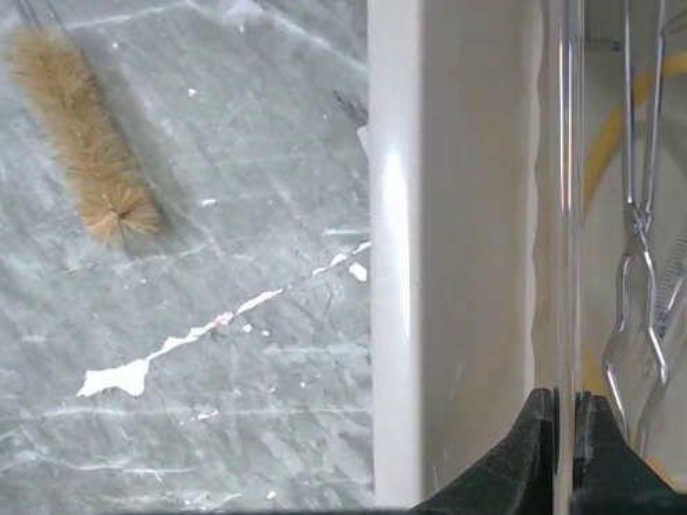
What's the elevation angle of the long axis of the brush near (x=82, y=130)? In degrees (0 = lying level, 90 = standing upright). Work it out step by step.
Ends: lower (x=129, y=238); upper (x=23, y=3)
Axis, upper to lower (right, down, forward): x=0.34, y=0.92, z=-0.21
Up: x=-0.43, y=0.04, z=-0.90
Result: 4°

